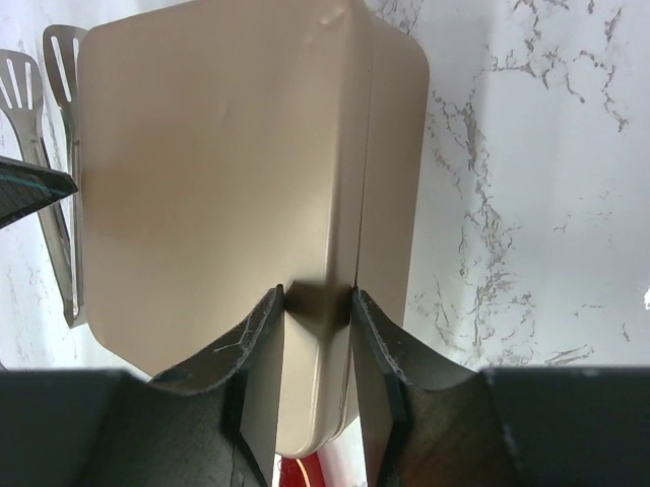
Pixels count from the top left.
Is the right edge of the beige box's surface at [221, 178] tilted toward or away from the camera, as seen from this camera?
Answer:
Toward
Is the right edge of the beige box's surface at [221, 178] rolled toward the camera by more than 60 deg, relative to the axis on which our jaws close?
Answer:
No
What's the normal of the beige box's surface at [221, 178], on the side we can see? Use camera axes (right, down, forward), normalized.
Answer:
x=-0.57, y=0.12, z=-0.81
